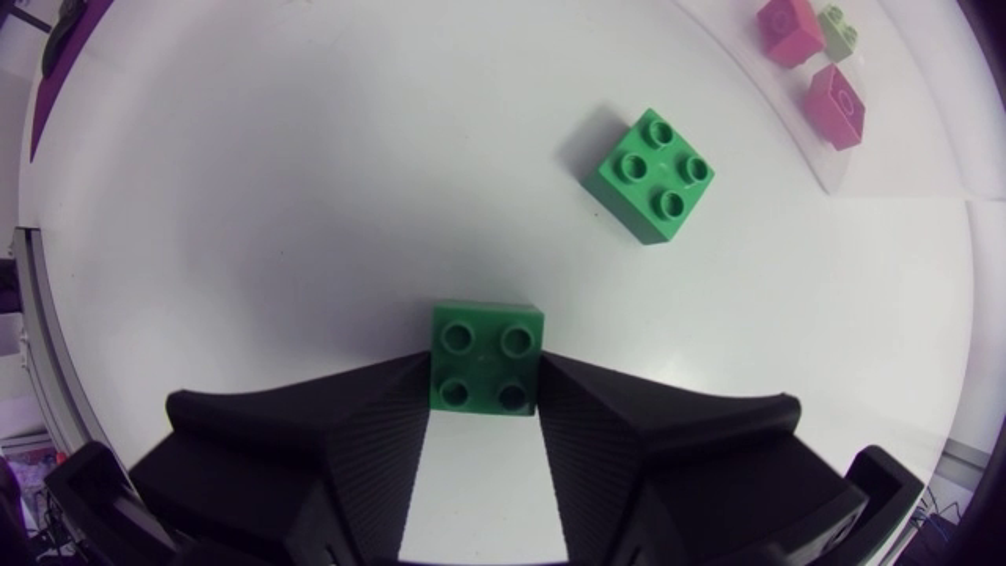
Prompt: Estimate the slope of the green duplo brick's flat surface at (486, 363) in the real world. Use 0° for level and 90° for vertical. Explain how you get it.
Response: Normal (right, down, forward): (0.02, 0.05, -1.00)
Up: (0.04, 0.04, -1.00)
Result: 1 degree.

